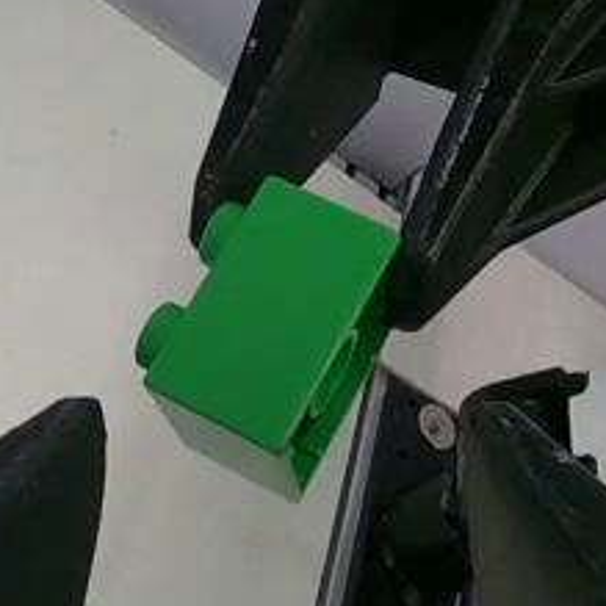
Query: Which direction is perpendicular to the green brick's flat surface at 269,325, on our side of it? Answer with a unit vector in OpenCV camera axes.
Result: [-0.11, -0.39, -0.92]
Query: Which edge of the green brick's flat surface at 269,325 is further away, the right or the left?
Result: left
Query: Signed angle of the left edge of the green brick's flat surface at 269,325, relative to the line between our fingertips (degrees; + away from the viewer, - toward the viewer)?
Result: 5
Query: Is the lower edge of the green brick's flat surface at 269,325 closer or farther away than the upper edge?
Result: closer
